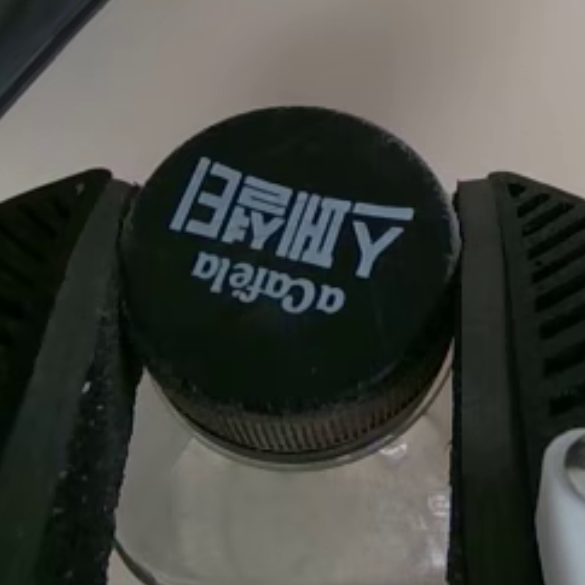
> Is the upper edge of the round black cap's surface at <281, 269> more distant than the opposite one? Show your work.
Normal (right, down, forward): [-0.10, -0.40, -0.91]
Result: yes
